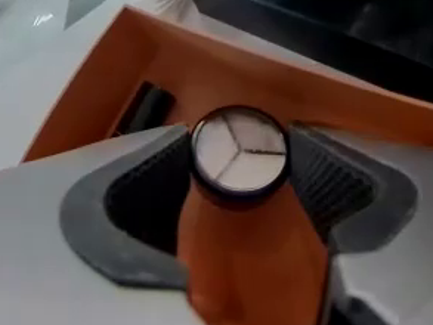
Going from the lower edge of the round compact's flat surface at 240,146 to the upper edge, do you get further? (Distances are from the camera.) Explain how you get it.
Normal (right, down, forward): (0.01, -0.40, -0.92)
Result: Yes.
